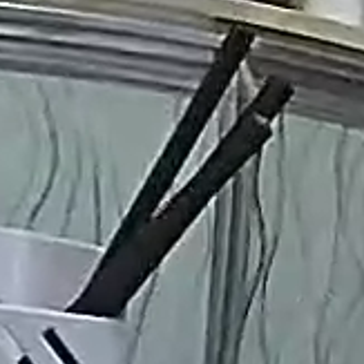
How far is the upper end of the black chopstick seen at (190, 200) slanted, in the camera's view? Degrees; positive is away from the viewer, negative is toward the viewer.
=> -7
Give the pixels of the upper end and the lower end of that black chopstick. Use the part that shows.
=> (293, 85) and (85, 317)
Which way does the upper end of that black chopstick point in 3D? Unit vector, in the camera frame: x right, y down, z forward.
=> [0.66, -0.74, -0.11]
